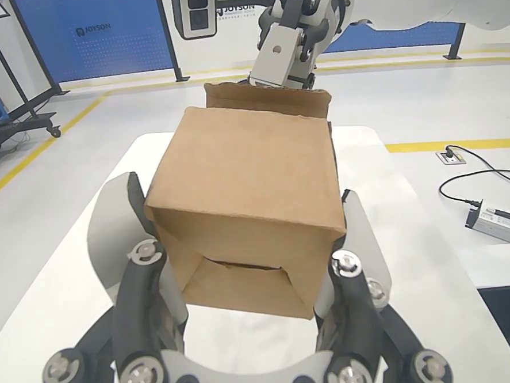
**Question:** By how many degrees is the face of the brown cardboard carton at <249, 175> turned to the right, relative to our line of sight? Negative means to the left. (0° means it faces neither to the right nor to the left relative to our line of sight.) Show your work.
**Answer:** Normal (right, down, forward): (0.04, -0.65, -0.76)
Result: 2

